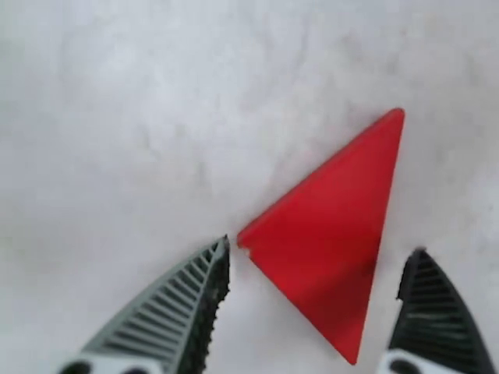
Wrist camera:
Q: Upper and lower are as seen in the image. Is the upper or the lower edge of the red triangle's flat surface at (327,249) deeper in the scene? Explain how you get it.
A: Normal (right, down, forward): (0.06, 0.25, -0.97)
Result: The lower edge
